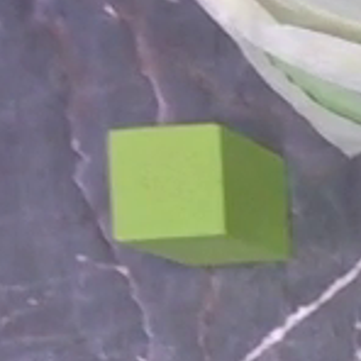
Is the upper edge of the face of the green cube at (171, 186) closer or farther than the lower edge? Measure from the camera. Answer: Farther.
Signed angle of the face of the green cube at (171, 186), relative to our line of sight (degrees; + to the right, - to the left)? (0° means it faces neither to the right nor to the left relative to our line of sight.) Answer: -34
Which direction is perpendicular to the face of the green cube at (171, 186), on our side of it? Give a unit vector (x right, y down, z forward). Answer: (-0.54, -0.24, -0.81)
